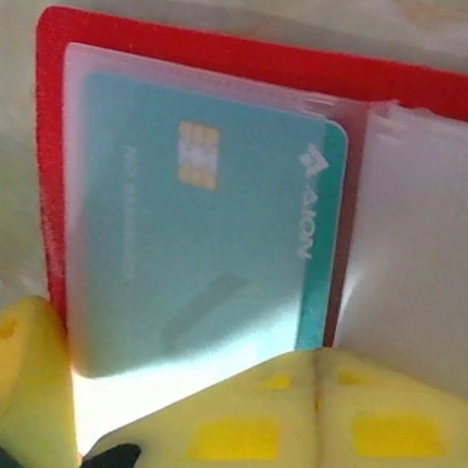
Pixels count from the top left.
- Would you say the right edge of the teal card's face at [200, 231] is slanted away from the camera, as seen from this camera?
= No.
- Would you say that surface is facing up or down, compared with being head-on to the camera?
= Down.
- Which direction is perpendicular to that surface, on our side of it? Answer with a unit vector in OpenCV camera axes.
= [-0.57, 0.32, -0.76]
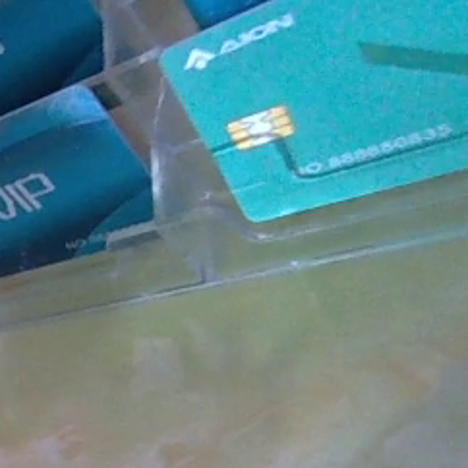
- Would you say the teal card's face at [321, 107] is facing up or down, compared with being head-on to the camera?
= Down.
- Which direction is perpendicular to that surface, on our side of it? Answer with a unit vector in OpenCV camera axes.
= [-0.04, 0.78, -0.63]
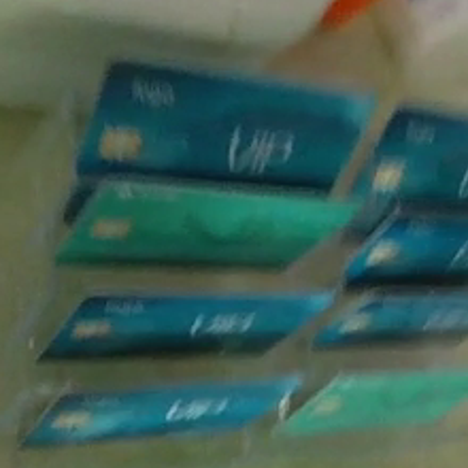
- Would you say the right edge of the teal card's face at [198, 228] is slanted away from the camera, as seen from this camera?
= Yes.
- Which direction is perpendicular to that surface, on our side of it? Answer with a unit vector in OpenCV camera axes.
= [0.19, 0.88, -0.43]
